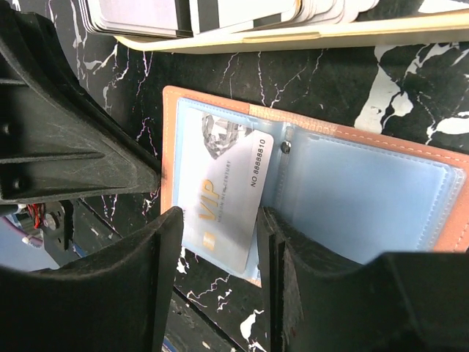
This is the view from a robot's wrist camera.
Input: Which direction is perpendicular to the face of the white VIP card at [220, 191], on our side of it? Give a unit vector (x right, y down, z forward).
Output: (-0.55, 0.27, -0.79)
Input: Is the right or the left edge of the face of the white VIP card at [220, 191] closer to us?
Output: The right edge
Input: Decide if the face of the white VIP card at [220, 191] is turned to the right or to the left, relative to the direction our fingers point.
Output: To the left
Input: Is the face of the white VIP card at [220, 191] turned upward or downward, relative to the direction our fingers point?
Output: Upward
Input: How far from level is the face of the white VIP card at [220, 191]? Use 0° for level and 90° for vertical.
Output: 1 degree
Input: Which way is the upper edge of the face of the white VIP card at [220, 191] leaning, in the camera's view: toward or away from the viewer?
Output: Toward the viewer
